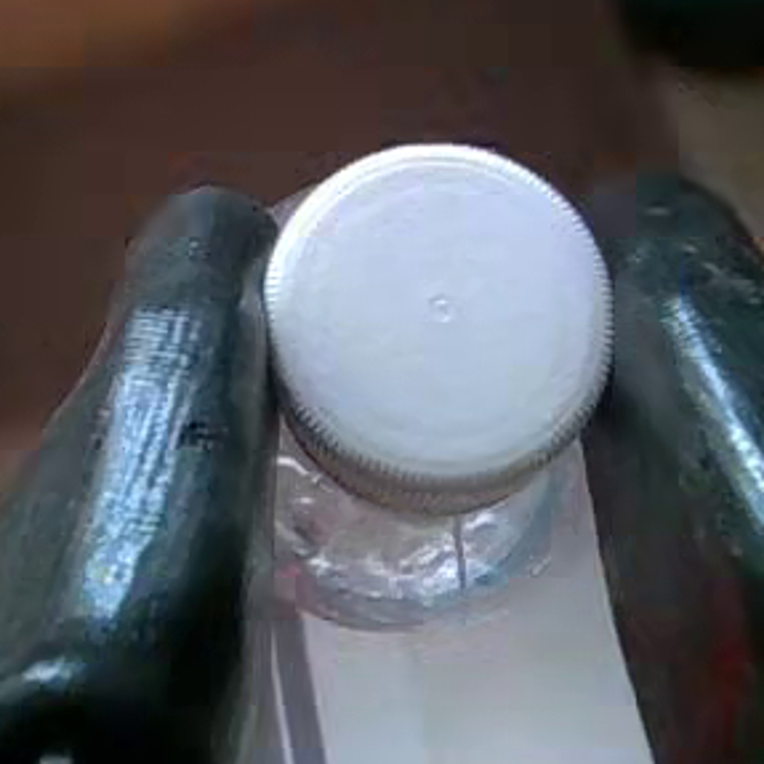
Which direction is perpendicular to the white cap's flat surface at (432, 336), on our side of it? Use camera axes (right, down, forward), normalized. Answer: x=0.04, y=-0.25, z=-0.97
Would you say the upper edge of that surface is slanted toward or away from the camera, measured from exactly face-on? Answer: Away
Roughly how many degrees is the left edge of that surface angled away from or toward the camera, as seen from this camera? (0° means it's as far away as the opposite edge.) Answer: Toward by 5 degrees
